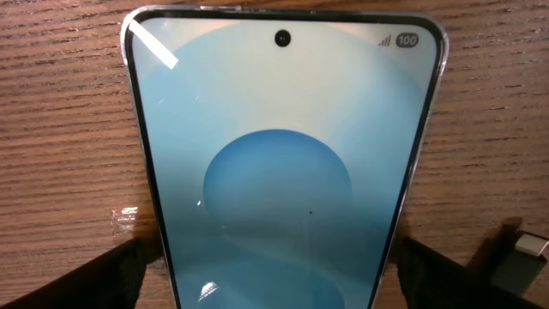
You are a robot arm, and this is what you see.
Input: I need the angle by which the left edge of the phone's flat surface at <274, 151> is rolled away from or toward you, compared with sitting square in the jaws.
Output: 1 deg toward me.
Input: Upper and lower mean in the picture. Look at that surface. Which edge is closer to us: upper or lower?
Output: The upper edge.
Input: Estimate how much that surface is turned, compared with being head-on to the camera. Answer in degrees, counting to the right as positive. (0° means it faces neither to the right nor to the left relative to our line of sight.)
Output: 1
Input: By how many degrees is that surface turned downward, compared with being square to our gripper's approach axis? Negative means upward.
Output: 0
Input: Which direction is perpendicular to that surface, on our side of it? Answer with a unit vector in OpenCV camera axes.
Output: [0.02, 0.44, -0.90]
